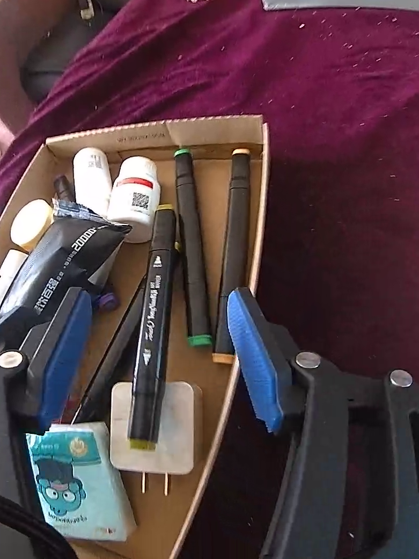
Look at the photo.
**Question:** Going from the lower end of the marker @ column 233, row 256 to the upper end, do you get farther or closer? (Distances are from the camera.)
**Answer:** Farther

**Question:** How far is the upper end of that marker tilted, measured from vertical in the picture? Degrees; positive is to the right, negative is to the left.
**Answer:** 7

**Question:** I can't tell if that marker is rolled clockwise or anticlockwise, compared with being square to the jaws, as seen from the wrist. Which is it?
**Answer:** Clockwise

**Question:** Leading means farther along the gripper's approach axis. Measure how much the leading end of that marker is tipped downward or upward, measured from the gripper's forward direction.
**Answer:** 46 degrees up

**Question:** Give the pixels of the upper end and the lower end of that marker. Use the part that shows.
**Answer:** column 243, row 148 and column 216, row 362

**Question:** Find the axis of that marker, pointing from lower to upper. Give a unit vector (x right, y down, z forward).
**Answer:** (0.15, -0.93, 0.33)

